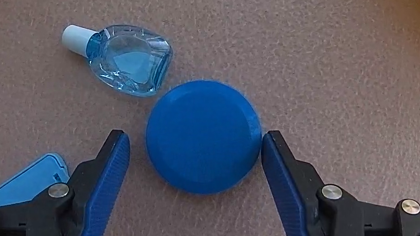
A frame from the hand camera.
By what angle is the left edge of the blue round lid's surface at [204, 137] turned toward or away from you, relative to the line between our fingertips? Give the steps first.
Normal (right, down, forward): x=0.04, y=-0.04, z=-1.00
Line between the fingertips: x=1.00, y=0.00, z=0.06
Result: away by 1°

